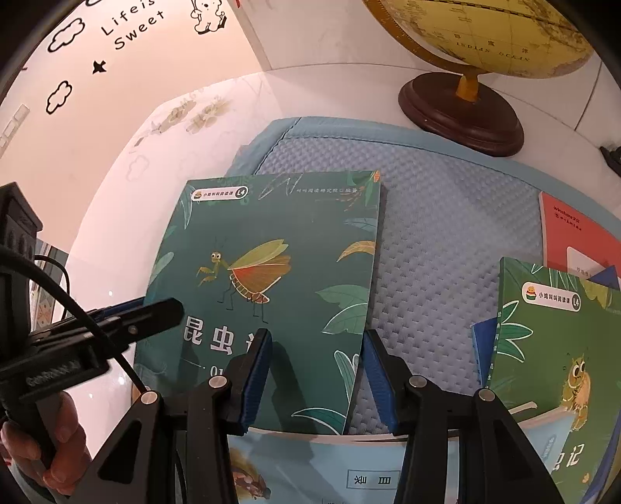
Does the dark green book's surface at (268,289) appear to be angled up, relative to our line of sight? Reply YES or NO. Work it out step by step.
Normal (right, down, forward): x=-0.22, y=-0.39, z=-0.89
Result: YES
